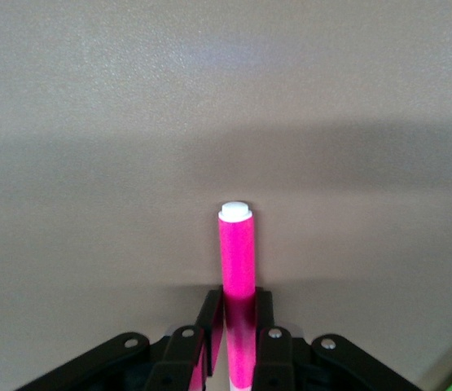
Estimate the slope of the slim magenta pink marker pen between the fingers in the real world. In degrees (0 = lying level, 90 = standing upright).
0 deg

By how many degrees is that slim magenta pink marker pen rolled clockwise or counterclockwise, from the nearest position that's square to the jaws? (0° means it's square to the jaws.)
1 deg CCW

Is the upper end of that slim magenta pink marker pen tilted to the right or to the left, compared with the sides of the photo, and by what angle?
3 deg left

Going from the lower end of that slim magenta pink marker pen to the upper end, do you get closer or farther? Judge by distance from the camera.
closer

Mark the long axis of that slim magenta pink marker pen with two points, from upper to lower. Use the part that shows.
(234, 202) and (243, 390)

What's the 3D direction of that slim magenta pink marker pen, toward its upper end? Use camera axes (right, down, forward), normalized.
(-0.05, -0.96, -0.26)

